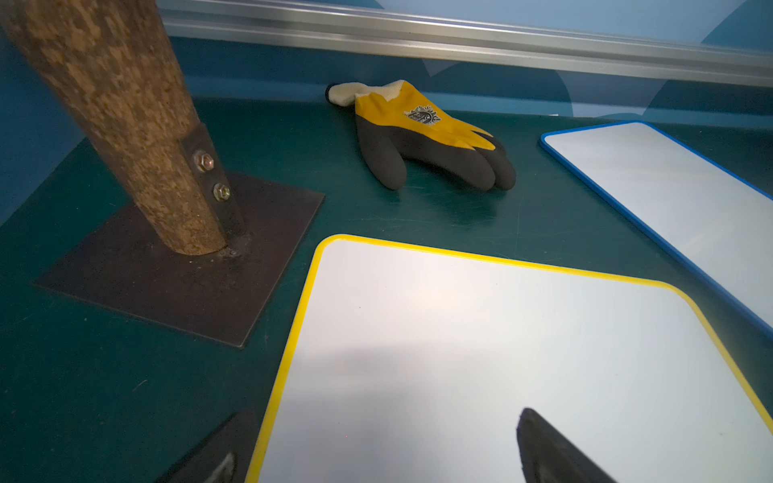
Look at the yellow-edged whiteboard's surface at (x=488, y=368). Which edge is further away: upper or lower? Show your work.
Normal (right, down, forward): (0.10, -0.65, -0.76)
Result: The upper edge.
